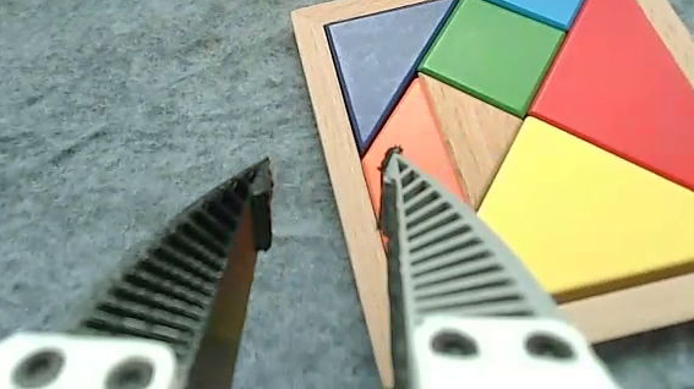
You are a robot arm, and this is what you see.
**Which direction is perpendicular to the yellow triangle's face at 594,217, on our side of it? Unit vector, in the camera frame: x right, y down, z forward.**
x=-0.07, y=-0.32, z=-0.94

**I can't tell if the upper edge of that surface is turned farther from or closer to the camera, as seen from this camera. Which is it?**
farther from the camera

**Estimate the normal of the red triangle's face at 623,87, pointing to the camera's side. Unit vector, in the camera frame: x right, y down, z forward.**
x=-0.03, y=-0.34, z=-0.94

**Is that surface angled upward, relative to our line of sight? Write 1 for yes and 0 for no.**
1

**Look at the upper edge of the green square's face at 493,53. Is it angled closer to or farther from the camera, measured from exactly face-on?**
farther from the camera

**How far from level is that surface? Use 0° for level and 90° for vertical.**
1°

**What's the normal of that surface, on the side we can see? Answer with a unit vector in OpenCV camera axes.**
x=-0.05, y=-0.33, z=-0.94

